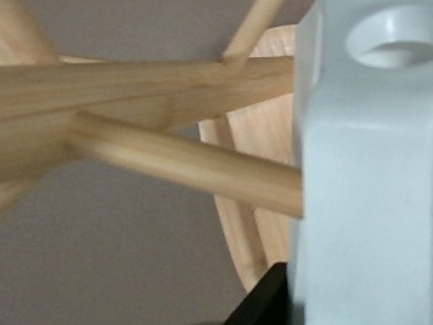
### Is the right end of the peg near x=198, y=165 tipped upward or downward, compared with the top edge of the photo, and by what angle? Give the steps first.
Ends: right x=307, y=196; left x=71, y=129
Result: 16° down

